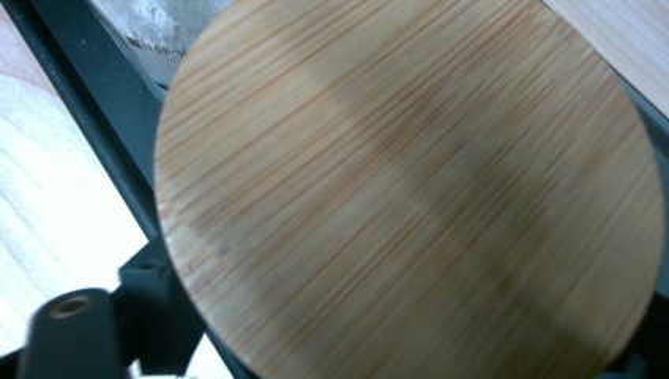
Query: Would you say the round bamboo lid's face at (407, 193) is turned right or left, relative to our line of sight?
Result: right
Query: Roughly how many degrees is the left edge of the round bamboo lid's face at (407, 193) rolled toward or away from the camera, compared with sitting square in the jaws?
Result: 4 deg toward the camera
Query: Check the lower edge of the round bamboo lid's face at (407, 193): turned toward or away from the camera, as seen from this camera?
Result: toward the camera
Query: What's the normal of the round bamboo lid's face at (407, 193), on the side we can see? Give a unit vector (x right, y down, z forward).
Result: [0.09, -0.27, -0.96]
